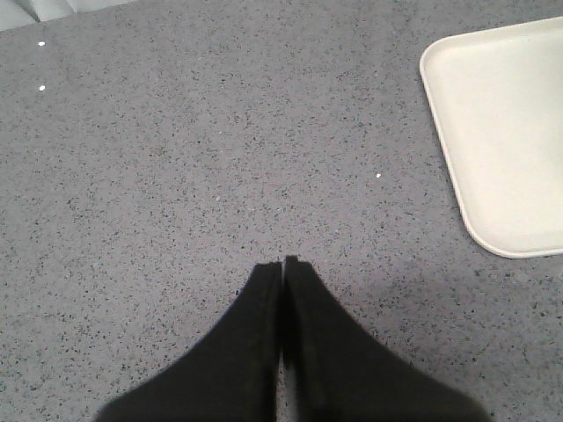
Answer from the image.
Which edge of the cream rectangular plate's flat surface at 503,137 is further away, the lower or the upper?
upper
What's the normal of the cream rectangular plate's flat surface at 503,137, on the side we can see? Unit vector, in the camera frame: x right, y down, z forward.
x=-0.18, y=-0.42, z=-0.89
